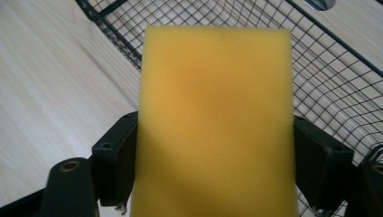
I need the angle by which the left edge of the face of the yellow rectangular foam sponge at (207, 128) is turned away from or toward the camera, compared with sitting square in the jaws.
0°
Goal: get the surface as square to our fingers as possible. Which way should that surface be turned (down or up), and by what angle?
Turn it down by 25°
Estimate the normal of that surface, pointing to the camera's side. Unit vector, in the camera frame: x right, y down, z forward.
[0.01, -0.12, -0.99]
